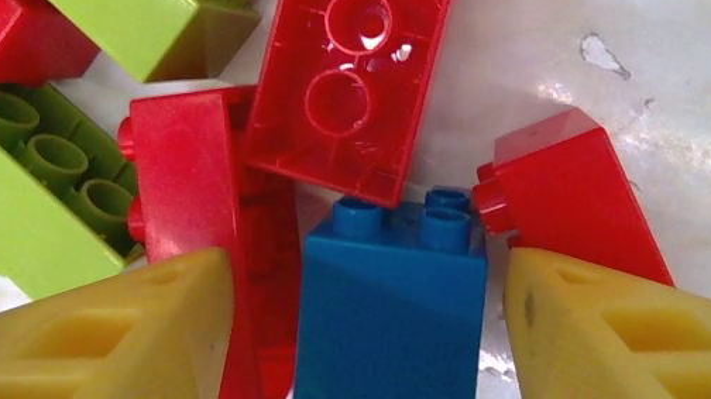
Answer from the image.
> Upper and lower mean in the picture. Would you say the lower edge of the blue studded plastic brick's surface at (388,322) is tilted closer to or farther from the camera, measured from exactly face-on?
Farther from the camera
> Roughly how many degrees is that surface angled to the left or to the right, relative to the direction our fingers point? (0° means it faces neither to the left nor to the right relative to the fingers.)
To the left by 12°
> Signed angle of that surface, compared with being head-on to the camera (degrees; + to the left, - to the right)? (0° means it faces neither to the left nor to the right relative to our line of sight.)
9
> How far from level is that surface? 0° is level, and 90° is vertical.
2°
